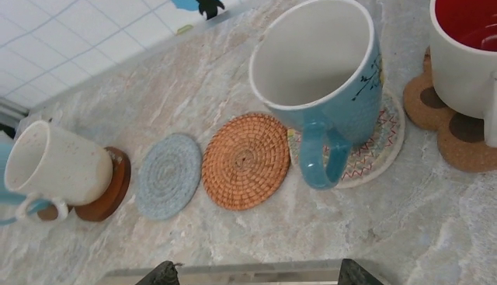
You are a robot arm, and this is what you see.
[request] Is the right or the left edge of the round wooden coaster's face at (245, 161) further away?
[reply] Left.
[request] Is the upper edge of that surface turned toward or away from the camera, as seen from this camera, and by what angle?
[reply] 23 degrees away.
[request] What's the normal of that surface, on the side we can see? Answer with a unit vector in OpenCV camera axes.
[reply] x=-0.51, y=-0.39, z=-0.77
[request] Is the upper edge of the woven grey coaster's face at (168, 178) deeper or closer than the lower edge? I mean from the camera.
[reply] Deeper.
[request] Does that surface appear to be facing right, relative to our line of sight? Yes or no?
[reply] No.
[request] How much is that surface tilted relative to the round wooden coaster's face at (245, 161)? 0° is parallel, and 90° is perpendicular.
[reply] 0 degrees.
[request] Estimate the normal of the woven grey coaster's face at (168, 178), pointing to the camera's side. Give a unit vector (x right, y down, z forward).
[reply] x=-0.50, y=-0.39, z=-0.77
